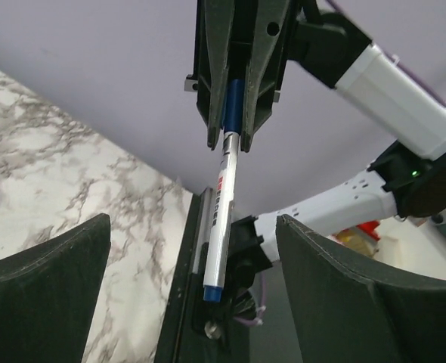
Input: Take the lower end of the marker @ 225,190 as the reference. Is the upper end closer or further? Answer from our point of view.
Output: further
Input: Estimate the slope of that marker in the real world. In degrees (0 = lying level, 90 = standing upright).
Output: 30 deg
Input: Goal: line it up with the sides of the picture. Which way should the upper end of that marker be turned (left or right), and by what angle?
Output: turn it left by 6 deg
